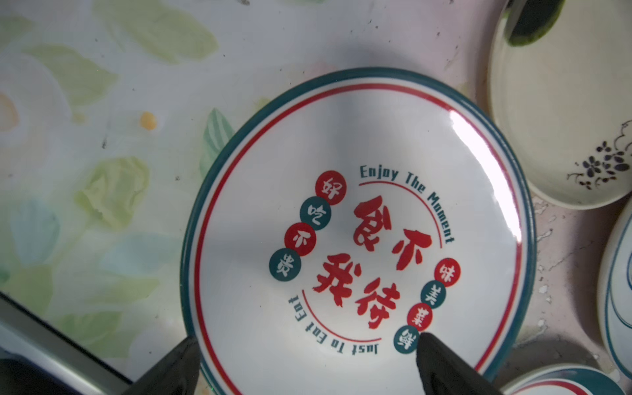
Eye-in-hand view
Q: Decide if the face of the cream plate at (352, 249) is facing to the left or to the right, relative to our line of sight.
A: Right
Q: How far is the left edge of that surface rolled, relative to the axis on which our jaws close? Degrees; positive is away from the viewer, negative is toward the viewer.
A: -8
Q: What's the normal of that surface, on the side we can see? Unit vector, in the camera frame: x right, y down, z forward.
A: x=0.18, y=0.05, z=-0.98
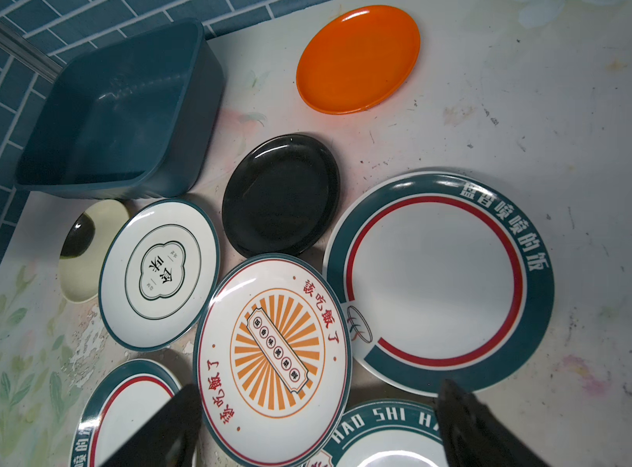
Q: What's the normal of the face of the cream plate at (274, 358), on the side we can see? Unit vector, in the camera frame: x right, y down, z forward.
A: x=-0.41, y=-0.28, z=-0.87
